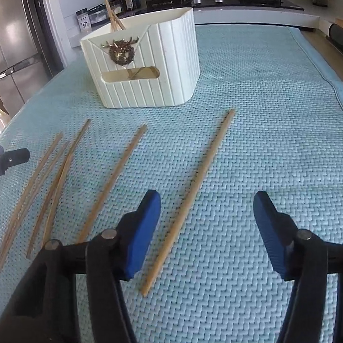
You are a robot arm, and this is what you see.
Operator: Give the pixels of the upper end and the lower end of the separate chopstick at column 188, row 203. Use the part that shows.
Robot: column 232, row 108 and column 142, row 295
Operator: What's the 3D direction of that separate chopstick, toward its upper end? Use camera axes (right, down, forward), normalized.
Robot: (0.44, -0.76, 0.47)
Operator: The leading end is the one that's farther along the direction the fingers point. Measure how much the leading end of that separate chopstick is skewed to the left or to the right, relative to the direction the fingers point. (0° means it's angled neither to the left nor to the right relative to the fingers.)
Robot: 24° to the right
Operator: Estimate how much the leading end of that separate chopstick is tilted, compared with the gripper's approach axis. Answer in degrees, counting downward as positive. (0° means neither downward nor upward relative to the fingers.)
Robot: -31
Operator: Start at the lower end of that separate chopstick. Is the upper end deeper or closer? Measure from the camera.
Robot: Deeper
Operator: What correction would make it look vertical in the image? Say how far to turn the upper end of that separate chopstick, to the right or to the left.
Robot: Turn it 26° to the left
